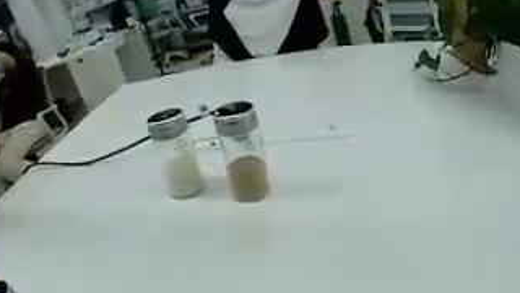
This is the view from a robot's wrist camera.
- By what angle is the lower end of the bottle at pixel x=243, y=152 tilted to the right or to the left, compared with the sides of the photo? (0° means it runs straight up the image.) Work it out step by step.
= Ends: lower x=253, y=201; upper x=230, y=103
Result: 13 deg to the right.
